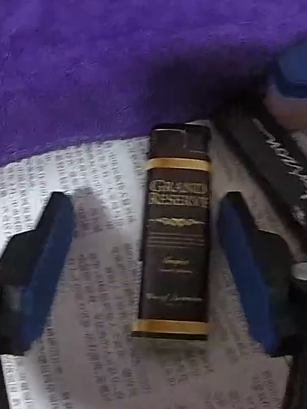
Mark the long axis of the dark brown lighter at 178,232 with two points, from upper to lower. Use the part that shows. 181,123 and 173,340
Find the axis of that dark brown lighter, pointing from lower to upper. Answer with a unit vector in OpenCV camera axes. [0.06, -0.94, 0.34]
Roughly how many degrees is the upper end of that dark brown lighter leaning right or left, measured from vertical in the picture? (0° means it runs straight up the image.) 2° right
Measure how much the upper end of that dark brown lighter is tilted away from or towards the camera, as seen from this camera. 17° away from the camera
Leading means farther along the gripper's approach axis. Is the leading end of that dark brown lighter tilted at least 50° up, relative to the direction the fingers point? No
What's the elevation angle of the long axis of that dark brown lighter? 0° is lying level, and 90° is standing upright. 2°
